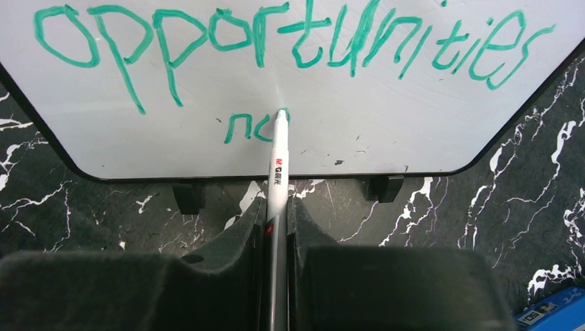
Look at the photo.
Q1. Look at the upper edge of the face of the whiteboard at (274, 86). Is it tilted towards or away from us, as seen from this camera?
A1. Towards

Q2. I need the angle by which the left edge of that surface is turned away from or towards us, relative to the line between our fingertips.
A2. Towards by 5°

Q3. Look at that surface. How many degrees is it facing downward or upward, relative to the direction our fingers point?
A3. Down by 2°

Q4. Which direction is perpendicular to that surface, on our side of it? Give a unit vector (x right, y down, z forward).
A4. x=0.10, y=0.78, z=-0.61

